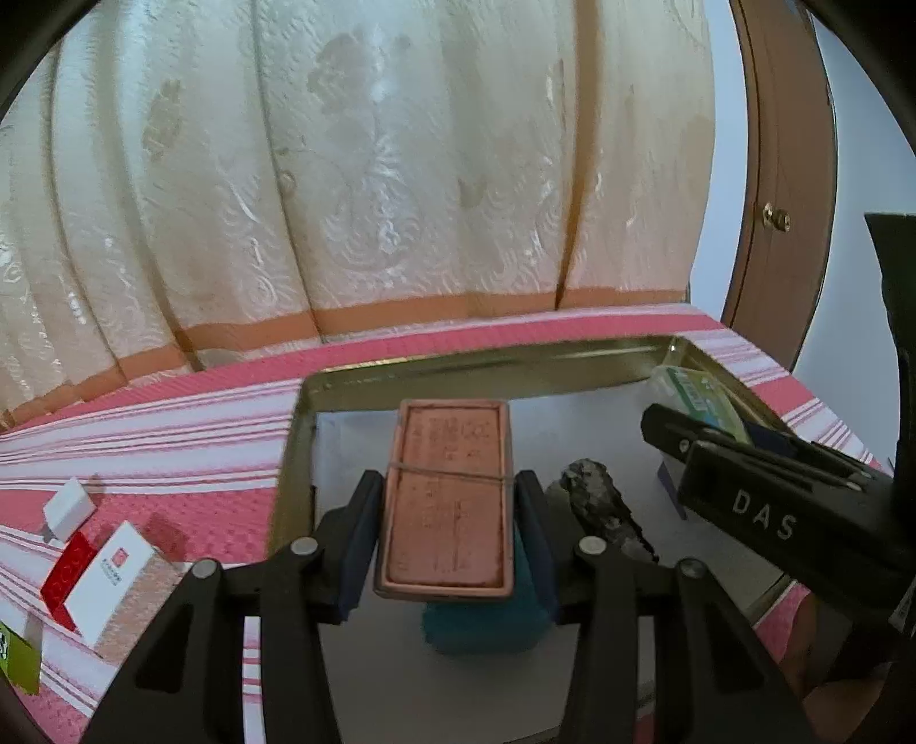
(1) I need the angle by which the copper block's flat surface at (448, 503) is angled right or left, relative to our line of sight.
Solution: Left by 3°.
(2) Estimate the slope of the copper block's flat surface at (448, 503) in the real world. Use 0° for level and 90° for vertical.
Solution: 14°.
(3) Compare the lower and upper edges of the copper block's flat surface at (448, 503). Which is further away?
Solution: Upper.
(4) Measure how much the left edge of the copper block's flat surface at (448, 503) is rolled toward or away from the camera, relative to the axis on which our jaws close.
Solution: Away by 3°.
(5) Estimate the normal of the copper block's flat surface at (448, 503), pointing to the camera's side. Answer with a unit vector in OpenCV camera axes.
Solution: [-0.02, -0.69, -0.72]
